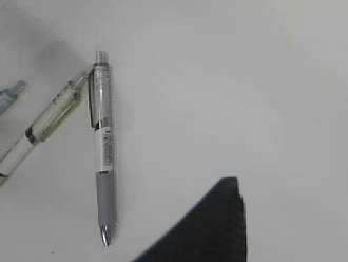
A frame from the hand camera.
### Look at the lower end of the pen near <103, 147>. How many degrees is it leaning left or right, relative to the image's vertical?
4 degrees right

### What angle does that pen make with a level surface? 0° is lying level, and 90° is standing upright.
2 degrees

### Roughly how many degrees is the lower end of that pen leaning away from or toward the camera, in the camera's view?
0 degrees

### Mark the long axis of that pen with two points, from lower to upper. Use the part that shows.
<110, 246> and <96, 51>

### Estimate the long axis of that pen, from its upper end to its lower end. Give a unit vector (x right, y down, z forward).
[0.10, 1.00, -0.02]

